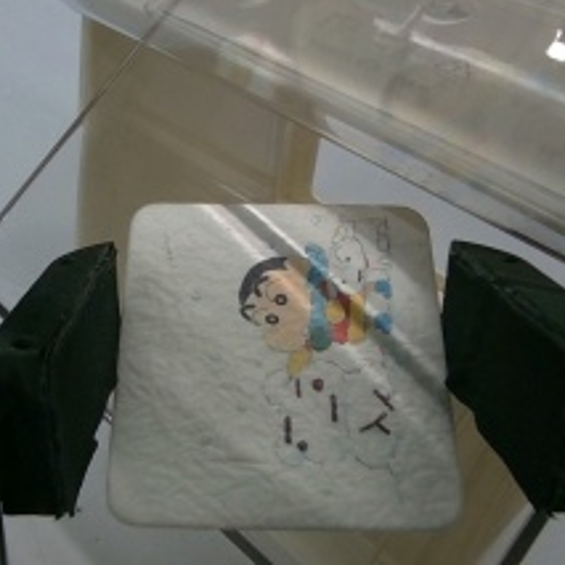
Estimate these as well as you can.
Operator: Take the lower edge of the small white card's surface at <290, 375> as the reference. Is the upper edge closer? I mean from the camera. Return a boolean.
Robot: False
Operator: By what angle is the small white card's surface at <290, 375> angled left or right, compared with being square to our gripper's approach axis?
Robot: 3 degrees left
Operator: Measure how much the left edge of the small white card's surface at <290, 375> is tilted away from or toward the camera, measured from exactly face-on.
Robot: 3 degrees toward the camera
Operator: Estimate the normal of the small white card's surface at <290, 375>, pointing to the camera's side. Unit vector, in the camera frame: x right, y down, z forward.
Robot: x=0.04, y=-0.33, z=-0.94
